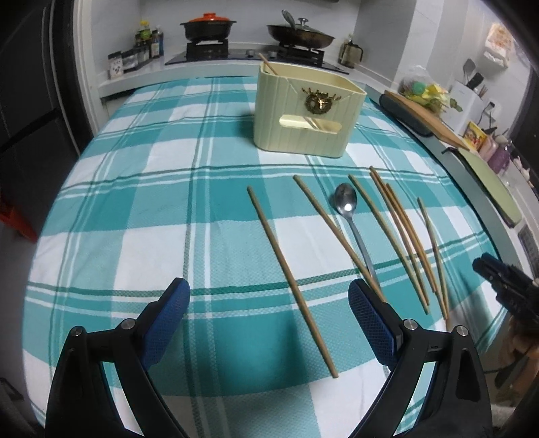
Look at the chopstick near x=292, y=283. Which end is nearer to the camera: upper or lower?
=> the lower end
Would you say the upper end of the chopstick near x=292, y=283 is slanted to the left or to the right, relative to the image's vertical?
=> to the left
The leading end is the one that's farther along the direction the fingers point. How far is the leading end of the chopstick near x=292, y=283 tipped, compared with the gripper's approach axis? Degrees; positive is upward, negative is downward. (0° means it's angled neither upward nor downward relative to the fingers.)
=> 40
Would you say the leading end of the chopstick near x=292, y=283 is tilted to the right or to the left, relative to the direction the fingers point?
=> to the left
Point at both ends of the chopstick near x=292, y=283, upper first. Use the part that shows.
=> x=248, y=186 and x=336, y=378
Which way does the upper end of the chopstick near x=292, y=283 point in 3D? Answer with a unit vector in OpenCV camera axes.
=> x=-0.36, y=-0.76, z=0.54
